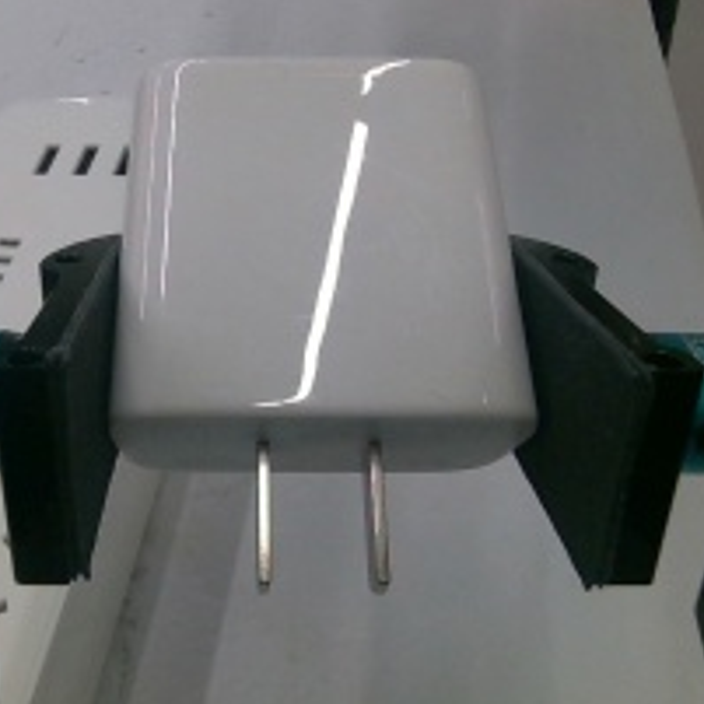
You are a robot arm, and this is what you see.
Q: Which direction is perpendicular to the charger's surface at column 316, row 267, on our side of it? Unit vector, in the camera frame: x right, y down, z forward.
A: [0.10, -0.34, -0.93]
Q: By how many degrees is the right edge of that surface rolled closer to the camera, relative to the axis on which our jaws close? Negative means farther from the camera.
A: 2
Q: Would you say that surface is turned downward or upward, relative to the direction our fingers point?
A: upward
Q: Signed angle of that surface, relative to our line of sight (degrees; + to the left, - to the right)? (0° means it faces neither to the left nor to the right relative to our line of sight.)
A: -4
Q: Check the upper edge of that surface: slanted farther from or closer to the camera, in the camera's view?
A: farther from the camera
